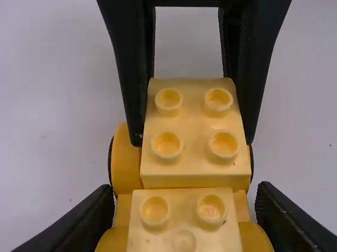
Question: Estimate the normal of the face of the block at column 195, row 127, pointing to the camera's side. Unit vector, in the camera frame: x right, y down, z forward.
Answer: (-0.07, -0.47, -0.88)

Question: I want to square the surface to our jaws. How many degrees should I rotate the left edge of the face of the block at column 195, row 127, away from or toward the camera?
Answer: 0 deg.

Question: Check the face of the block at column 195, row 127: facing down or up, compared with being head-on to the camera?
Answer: Up.

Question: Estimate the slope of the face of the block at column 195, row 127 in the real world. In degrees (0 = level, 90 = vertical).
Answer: 9 deg.

